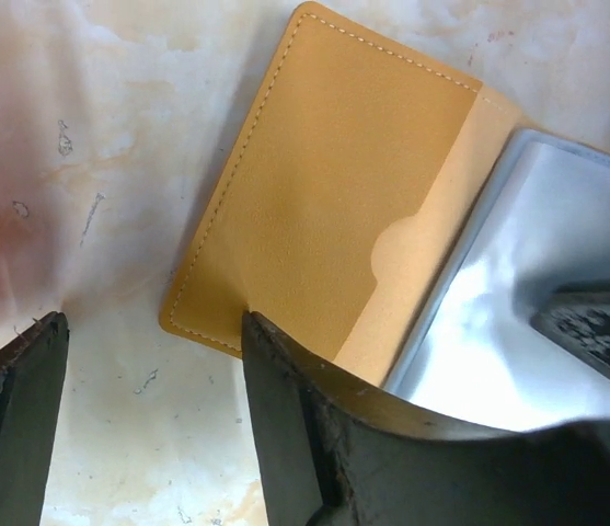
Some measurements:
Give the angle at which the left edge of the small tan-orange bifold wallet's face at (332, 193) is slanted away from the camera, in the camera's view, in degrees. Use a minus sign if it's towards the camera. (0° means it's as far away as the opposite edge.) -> -21
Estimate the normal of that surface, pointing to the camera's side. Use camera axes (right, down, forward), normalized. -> (0.31, 0.16, -0.94)
